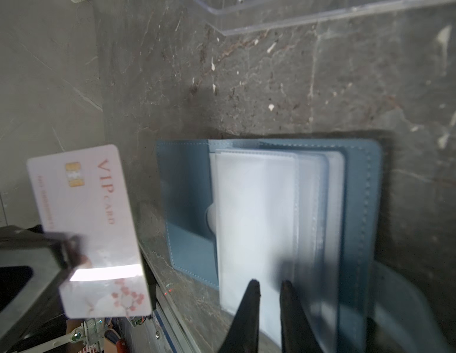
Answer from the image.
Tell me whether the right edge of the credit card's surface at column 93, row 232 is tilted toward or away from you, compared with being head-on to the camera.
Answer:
Toward.
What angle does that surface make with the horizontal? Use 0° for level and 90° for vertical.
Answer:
37 degrees.
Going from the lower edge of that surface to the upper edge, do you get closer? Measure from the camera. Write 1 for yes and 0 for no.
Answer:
1
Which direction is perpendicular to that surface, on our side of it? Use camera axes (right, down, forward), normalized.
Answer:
(-0.31, 0.14, -0.94)
